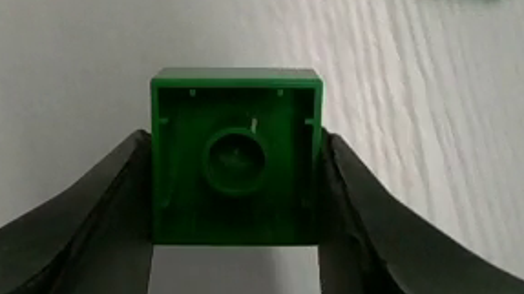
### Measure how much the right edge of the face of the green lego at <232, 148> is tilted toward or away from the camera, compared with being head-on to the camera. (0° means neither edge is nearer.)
Away by 2 degrees.

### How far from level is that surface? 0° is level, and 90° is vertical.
6 degrees.

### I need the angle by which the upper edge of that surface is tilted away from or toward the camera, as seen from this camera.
Toward by 6 degrees.

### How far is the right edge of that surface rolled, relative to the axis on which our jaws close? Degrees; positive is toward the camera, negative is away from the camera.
-5

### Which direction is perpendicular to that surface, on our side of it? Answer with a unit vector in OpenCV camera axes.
(0.08, 0.09, -0.99)

